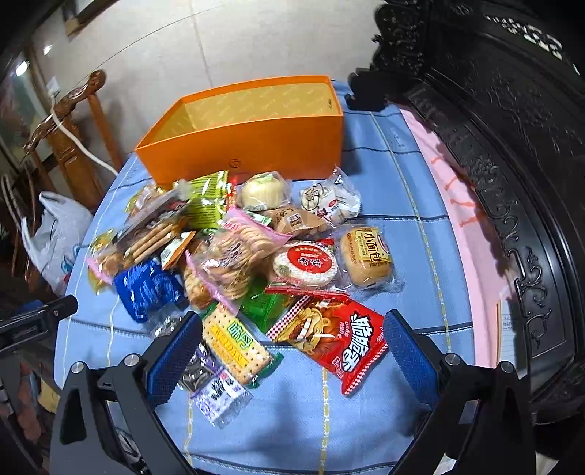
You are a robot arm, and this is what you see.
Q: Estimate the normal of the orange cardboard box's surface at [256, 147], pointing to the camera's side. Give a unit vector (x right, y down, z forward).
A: x=-0.02, y=0.84, z=-0.54
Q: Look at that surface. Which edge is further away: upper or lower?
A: Lower
